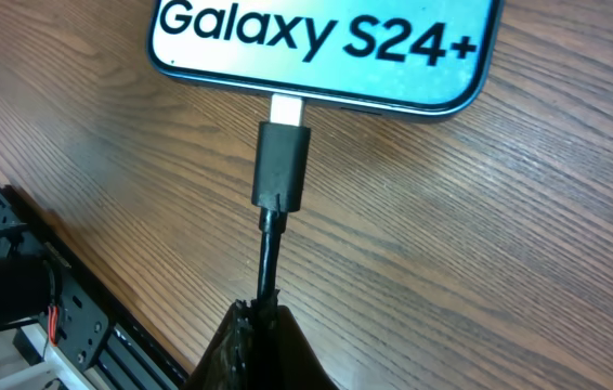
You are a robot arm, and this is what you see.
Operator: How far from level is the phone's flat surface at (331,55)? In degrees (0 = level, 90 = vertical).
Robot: 10 degrees
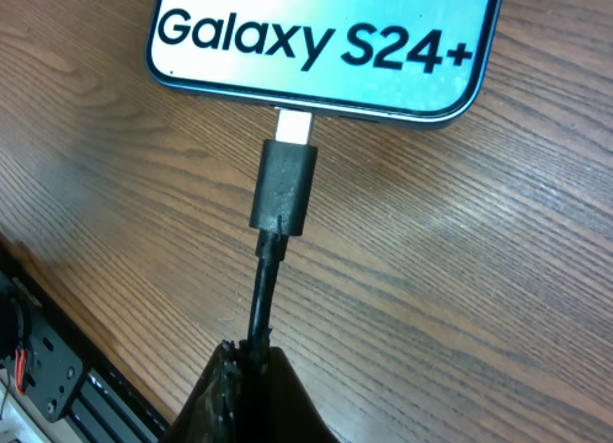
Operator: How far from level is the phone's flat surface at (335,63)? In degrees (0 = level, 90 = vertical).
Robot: 15 degrees
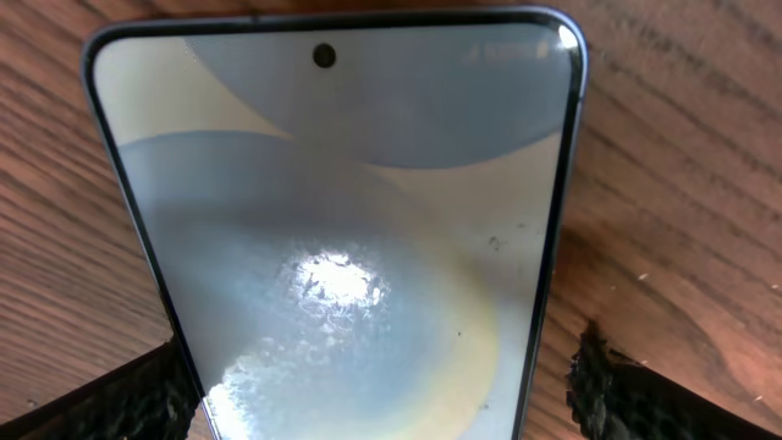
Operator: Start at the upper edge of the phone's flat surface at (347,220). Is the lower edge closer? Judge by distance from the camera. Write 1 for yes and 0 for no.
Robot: 0
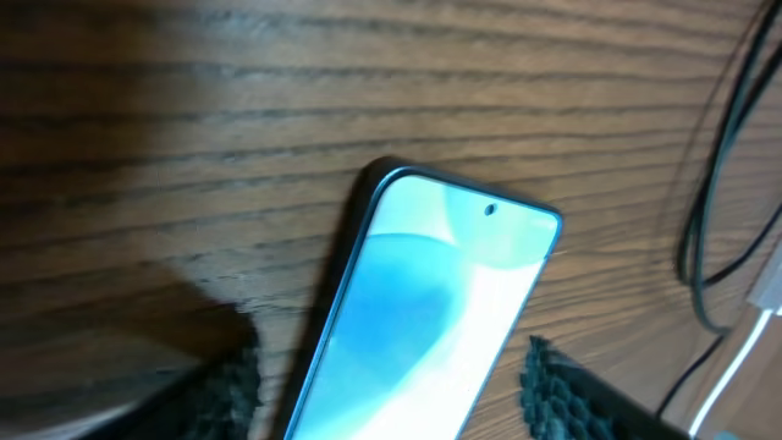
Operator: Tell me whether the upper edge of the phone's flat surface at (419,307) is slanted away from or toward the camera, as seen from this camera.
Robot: Toward the camera
